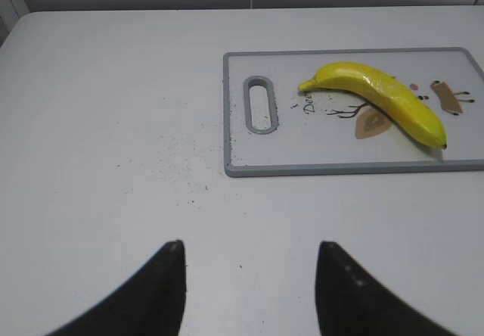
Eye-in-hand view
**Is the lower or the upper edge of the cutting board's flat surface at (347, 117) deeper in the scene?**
the upper edge

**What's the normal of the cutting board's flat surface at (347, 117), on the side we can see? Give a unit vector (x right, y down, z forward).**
x=-0.03, y=-0.63, z=-0.78

